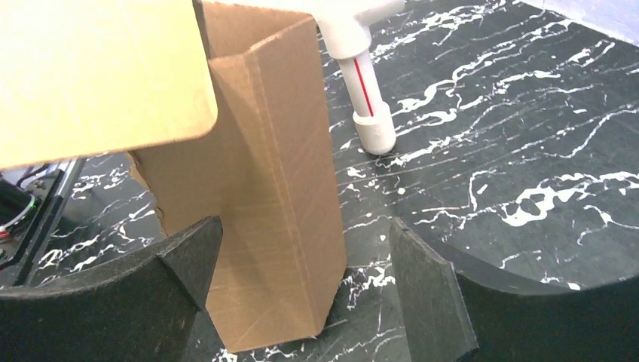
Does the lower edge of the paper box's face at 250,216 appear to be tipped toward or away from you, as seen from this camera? away
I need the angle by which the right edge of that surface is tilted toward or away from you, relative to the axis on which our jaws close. 1° away
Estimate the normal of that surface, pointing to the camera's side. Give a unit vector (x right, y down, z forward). x=0.02, y=0.52, z=-0.85
